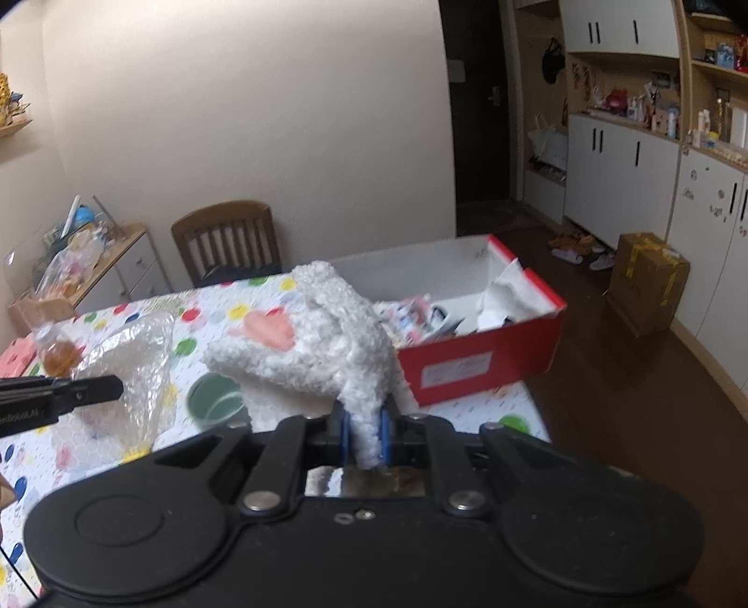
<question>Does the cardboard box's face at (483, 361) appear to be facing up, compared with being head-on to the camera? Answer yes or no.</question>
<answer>no</answer>
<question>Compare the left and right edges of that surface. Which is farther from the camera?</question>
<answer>the right edge</answer>
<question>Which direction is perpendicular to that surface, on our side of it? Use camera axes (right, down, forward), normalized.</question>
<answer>(0.19, 0.59, -0.78)</answer>
